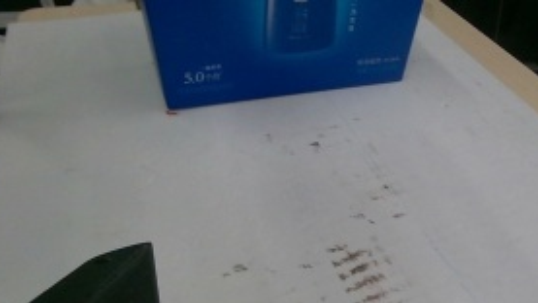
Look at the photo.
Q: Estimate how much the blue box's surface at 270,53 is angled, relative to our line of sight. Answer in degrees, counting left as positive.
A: -17
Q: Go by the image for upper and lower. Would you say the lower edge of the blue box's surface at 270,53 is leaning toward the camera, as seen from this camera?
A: No
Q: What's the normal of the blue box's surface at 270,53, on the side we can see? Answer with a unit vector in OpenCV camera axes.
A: x=0.27, y=0.57, z=-0.77
